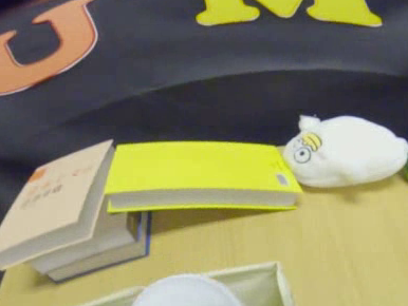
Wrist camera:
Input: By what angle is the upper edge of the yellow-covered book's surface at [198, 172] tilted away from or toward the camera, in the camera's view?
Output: away by 58°
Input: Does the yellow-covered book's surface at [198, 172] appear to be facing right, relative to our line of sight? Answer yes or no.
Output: yes
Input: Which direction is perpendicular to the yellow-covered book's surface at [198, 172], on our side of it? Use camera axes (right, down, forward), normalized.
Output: [0.13, -0.87, -0.47]
